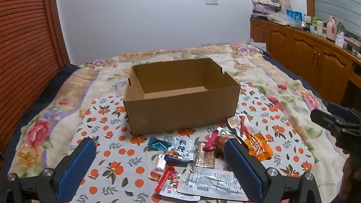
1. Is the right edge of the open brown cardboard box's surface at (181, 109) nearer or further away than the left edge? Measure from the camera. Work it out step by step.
Normal (right, down, forward): x=0.20, y=0.59, z=-0.78
Result: further away
